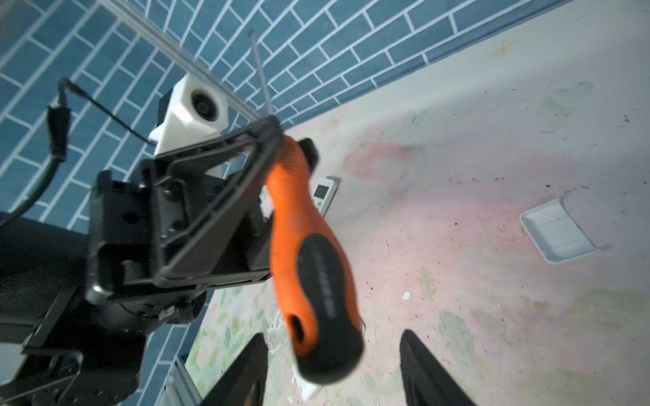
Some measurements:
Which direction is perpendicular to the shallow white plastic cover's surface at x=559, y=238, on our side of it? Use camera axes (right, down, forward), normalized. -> [-0.67, -0.42, -0.62]
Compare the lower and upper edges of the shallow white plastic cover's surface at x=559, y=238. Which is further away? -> the upper edge
